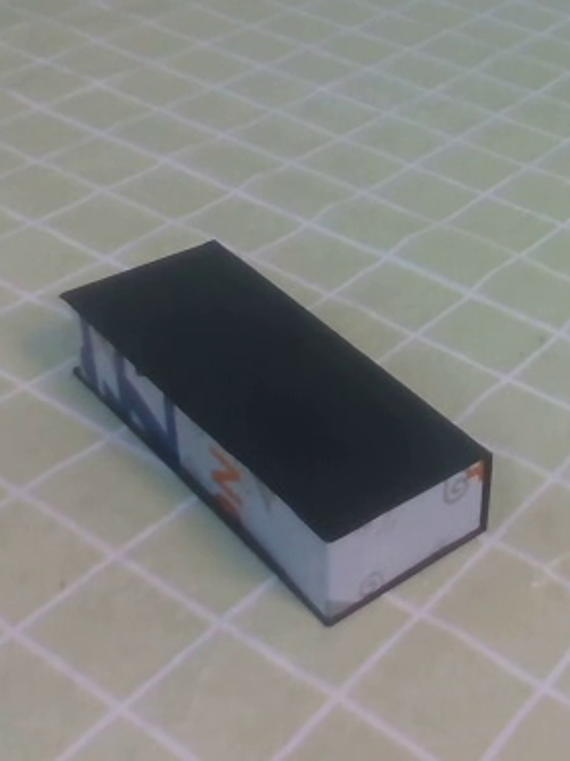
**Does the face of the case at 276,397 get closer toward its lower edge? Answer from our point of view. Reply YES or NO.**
YES

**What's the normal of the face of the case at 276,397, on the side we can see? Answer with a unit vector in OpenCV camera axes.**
[-0.07, -0.78, -0.62]

